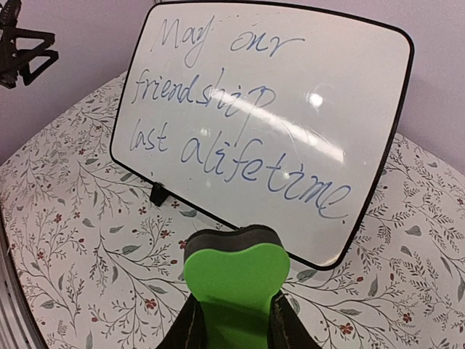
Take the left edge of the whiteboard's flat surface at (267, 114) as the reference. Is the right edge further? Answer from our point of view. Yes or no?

No.

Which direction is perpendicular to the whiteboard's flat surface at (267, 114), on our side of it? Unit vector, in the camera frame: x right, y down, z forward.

(-0.45, 0.08, -0.89)

